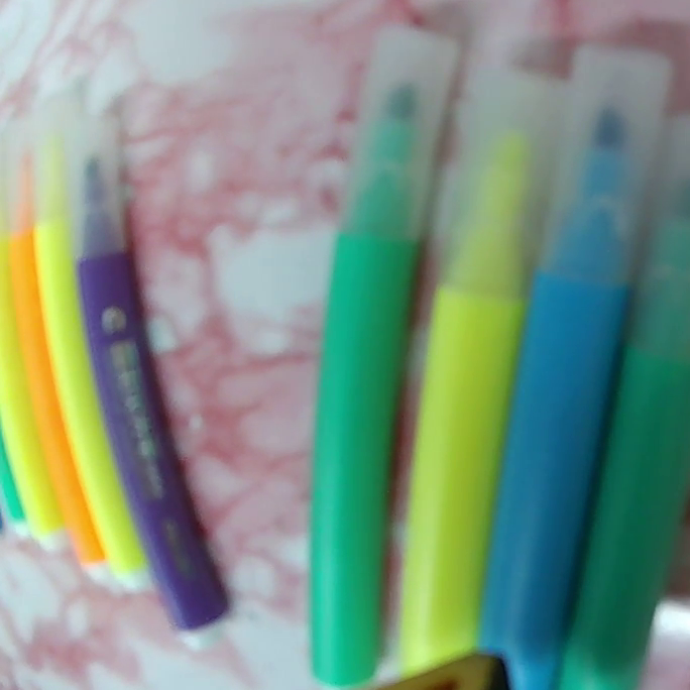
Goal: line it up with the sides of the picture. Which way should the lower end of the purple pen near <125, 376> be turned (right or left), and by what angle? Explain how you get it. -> Ends: lower <205, 627>; upper <96, 116>
Result: turn it 12 deg left
